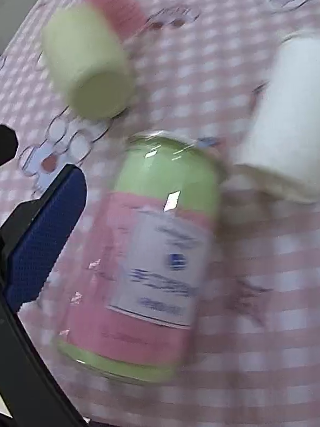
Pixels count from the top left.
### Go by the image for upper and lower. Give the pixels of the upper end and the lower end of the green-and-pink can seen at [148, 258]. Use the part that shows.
[177, 135] and [122, 378]

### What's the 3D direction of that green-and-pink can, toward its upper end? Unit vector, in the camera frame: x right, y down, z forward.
x=0.23, y=-0.96, z=0.18

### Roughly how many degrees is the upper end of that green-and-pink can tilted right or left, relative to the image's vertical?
Right by 13°.

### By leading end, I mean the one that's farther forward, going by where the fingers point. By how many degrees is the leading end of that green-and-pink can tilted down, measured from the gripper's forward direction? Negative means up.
-39

